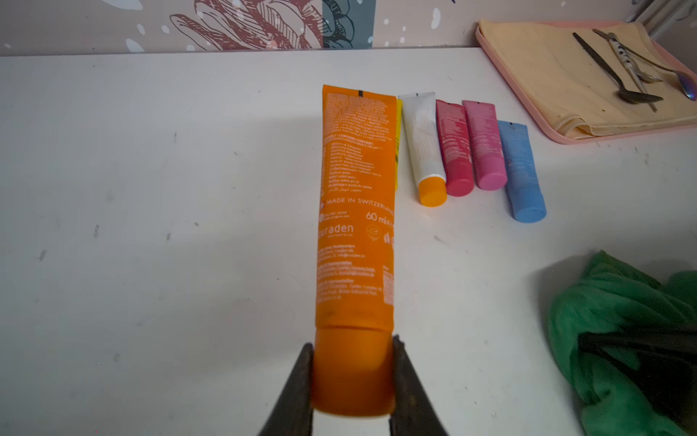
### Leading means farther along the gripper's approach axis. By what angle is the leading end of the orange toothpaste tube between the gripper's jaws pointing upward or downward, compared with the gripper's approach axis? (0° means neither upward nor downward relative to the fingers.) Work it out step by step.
Ends: upper (x=361, y=85); lower (x=348, y=417)
Axis, lower to upper (right, down, forward): [0.05, -0.94, 0.34]
Fingers: [-0.01, -0.46, 0.89]
Result: Up by 42 degrees

